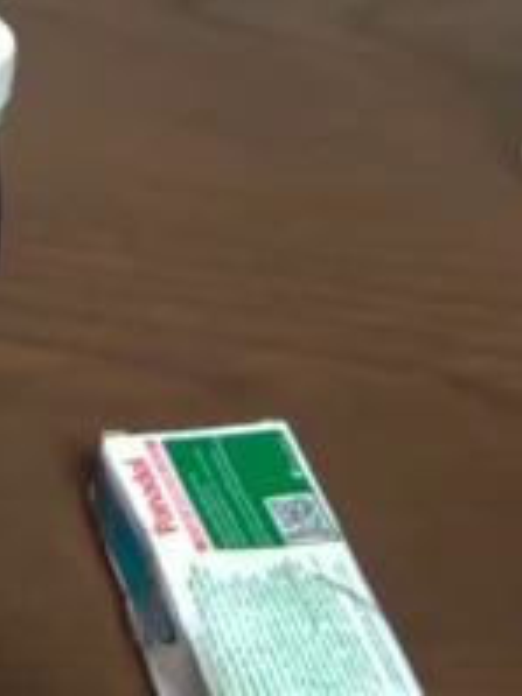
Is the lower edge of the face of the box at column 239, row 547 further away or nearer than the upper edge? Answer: Nearer
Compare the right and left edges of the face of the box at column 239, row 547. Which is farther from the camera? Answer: The right edge
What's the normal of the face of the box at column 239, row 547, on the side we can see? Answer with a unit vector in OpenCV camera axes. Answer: x=0.23, y=-0.73, z=-0.64
